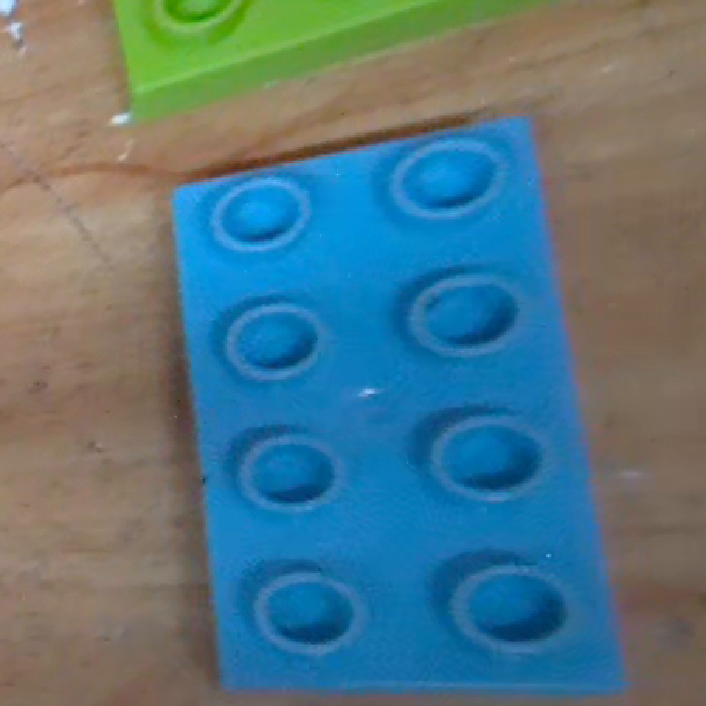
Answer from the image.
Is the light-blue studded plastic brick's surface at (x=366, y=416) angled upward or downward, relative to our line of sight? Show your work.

Normal (right, down, forward): (0.10, -0.32, -0.94)
Result: upward

